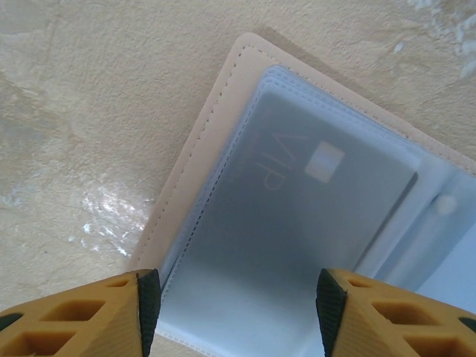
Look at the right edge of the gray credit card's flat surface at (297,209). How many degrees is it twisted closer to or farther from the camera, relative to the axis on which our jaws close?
Closer to the camera by 4°

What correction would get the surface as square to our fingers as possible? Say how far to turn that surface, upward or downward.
Turn it downward by 15°

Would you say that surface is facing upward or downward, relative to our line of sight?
Downward

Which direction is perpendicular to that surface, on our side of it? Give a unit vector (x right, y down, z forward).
x=-0.08, y=0.21, z=-0.97

